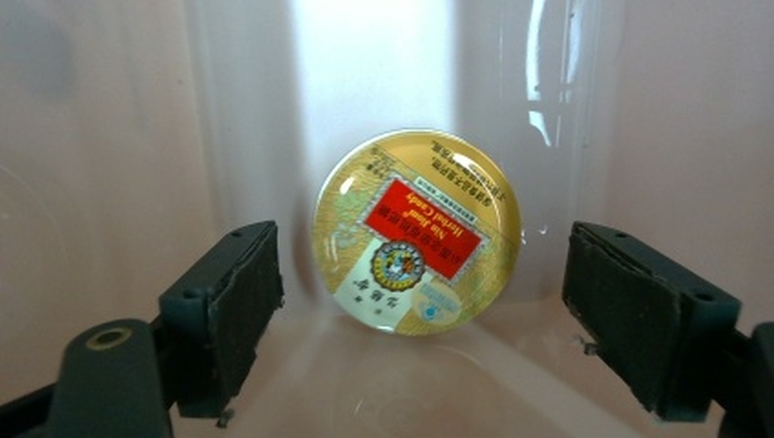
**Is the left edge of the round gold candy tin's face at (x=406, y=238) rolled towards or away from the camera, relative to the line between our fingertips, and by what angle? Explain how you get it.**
Normal (right, down, forward): x=0.07, y=0.20, z=-0.98
Line between the fingertips: x=1.00, y=0.01, z=0.01
Result: 3 degrees towards

